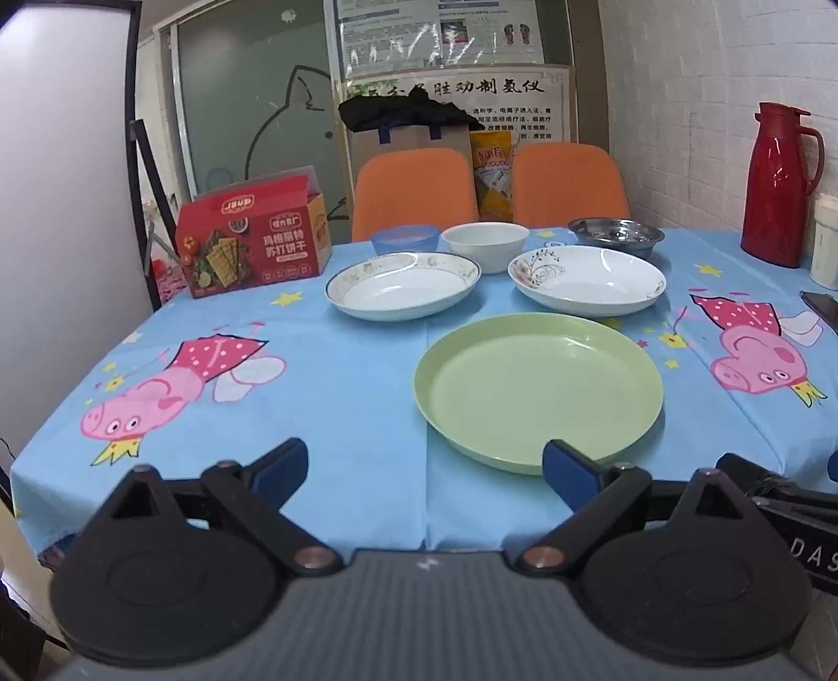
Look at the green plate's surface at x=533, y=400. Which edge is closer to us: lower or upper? lower
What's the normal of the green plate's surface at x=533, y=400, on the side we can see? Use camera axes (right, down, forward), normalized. [-0.12, -0.85, -0.51]
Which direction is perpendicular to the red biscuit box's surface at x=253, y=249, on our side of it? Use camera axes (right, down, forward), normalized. [0.06, 0.48, -0.88]
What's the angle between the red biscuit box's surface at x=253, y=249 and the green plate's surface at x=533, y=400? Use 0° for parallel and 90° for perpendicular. 88 deg
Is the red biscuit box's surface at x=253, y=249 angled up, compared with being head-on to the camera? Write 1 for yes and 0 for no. 0
